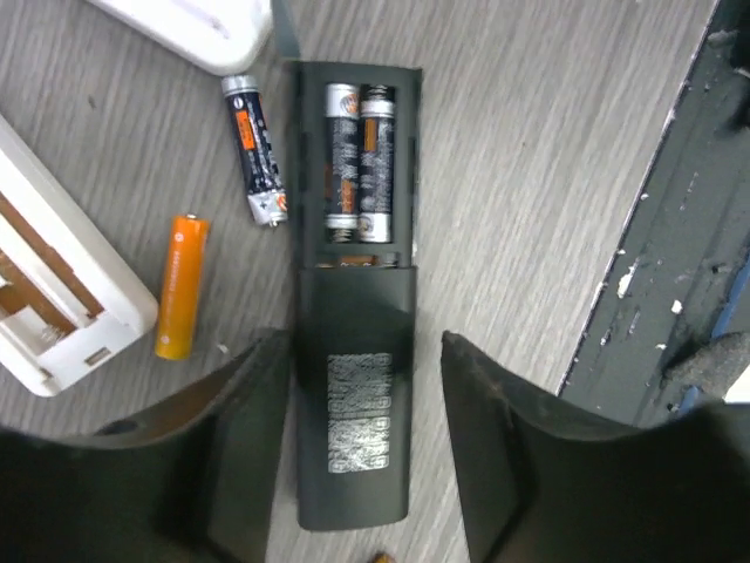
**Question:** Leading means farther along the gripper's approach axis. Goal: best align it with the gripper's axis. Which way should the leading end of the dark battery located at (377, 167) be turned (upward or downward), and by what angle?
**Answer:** turn it 48° down

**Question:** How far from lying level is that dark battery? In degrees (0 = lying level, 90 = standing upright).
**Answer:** 2°

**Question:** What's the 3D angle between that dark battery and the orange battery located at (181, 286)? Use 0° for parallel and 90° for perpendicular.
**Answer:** 8°

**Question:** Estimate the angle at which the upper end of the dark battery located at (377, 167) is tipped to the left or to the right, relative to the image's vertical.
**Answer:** 2° right

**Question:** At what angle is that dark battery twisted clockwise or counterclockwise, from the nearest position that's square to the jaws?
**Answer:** 2° CW

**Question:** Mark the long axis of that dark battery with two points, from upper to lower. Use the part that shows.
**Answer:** (379, 86) and (374, 242)

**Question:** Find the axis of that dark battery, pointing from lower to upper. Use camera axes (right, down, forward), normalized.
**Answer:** [0.03, -0.99, -0.15]

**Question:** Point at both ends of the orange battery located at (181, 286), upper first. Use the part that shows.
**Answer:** (190, 215) and (172, 359)

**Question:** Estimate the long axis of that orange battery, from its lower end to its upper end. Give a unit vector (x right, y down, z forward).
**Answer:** [0.17, -0.98, -0.11]

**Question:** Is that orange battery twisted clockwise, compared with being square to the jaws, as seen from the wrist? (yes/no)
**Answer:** yes

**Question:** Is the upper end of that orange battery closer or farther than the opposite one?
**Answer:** closer

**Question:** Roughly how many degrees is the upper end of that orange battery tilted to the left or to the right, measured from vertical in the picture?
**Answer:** 7° right

